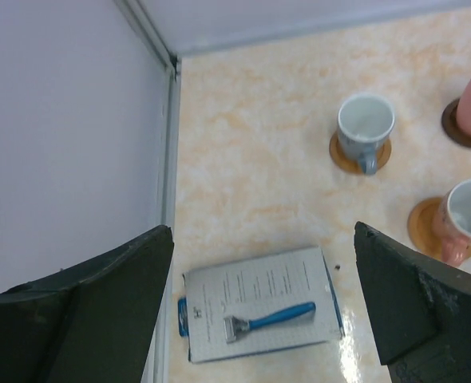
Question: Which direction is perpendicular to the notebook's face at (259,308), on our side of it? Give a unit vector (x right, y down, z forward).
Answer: (-0.25, -0.33, -0.91)

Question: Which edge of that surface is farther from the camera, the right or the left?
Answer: Left

